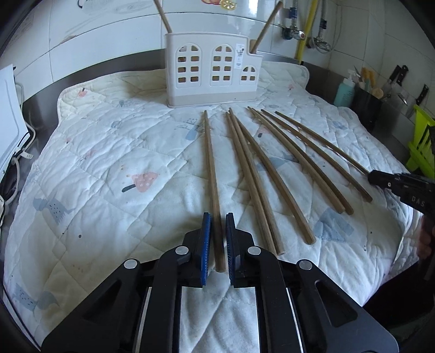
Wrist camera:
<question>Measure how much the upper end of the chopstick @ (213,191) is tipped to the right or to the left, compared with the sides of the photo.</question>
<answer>to the left by 6°</answer>
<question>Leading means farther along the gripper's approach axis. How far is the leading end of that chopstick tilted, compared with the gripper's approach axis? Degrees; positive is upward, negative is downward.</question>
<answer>29</answer>
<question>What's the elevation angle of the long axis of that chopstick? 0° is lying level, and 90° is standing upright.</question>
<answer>1°</answer>
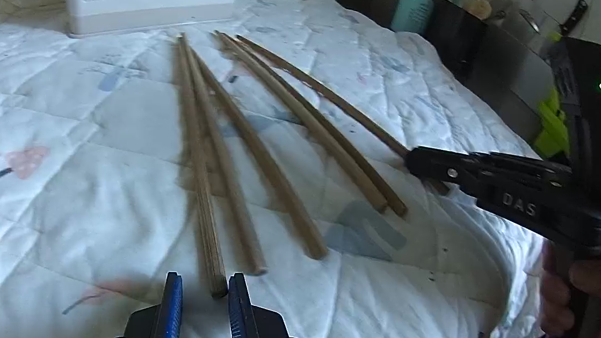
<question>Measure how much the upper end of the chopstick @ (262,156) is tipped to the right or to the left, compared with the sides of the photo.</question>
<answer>to the left by 33°</answer>
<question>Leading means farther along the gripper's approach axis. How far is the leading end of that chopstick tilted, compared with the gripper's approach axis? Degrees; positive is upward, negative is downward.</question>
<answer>36</answer>
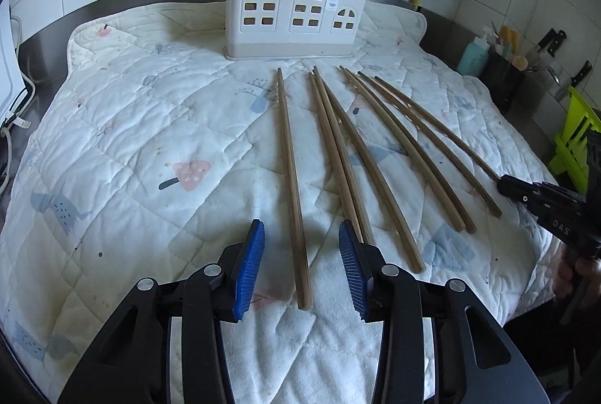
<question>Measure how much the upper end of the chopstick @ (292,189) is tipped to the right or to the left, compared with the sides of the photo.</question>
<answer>to the left by 6°</answer>
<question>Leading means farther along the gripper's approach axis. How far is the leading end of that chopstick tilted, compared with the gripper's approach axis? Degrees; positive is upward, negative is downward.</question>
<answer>36</answer>
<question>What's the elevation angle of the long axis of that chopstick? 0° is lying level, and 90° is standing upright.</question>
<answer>1°</answer>
